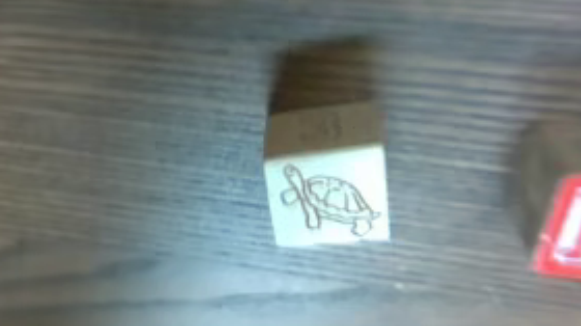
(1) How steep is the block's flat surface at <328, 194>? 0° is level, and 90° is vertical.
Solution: 6°
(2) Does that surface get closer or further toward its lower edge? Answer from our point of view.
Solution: further
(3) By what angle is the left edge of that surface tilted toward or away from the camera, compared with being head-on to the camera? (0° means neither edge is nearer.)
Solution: away from the camera by 3°
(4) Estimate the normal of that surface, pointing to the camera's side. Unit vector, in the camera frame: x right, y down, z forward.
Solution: x=-0.09, y=0.41, z=-0.91
